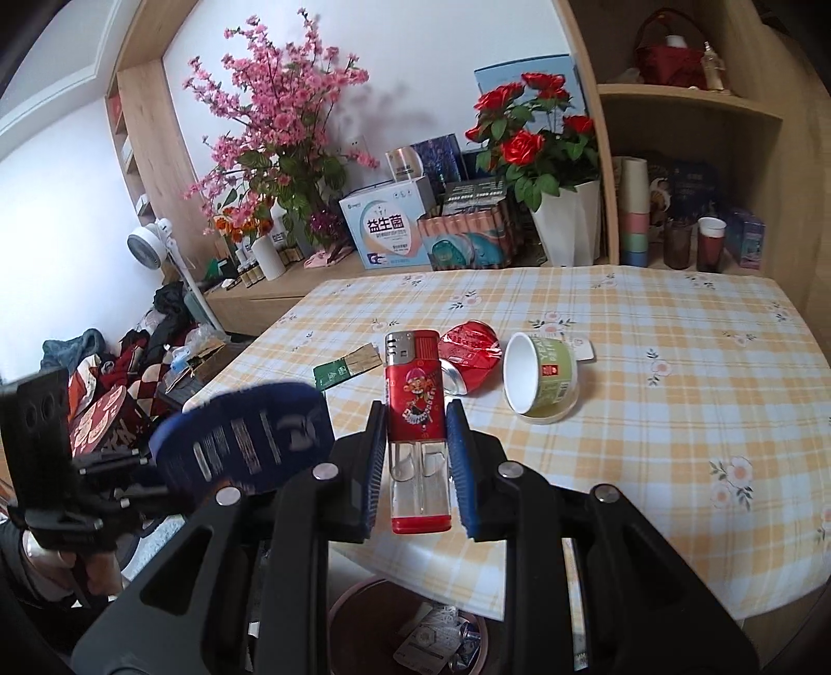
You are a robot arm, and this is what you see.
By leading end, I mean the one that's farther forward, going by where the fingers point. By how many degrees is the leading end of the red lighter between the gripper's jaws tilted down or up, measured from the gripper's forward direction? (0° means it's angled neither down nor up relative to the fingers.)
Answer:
51 degrees up
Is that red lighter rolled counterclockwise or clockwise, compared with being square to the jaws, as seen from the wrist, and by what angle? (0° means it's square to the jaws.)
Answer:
5 degrees counterclockwise
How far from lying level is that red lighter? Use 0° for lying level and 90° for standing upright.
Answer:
32 degrees
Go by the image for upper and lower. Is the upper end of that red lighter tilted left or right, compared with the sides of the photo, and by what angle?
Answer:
4 degrees left
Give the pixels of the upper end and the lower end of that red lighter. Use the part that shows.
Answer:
410,330 and 424,533
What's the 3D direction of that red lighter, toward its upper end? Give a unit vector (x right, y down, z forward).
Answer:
[-0.07, -0.92, 0.40]
